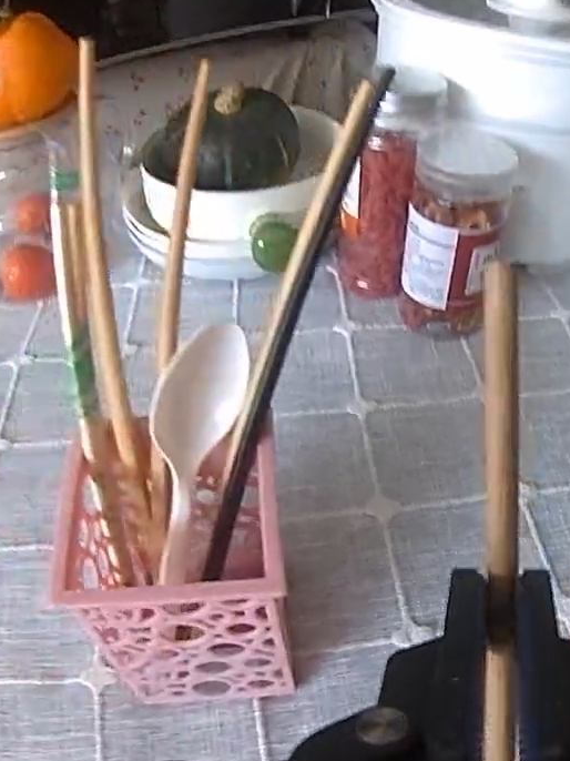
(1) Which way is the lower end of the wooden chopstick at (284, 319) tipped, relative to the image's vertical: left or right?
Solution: left
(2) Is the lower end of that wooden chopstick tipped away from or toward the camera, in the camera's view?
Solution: away from the camera
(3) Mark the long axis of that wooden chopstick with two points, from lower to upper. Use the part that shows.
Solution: (211, 581) and (381, 65)
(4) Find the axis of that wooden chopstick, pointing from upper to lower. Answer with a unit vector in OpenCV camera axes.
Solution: [-0.29, 0.92, 0.24]
